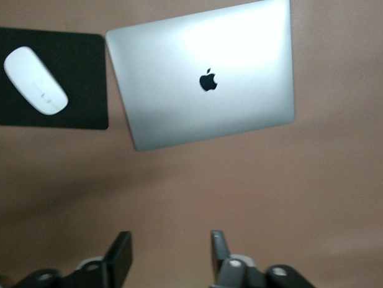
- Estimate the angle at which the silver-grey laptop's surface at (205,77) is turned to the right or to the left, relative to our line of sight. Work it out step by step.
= Normal (right, down, forward): [0.07, 0.29, -0.95]
Result: 7 deg right
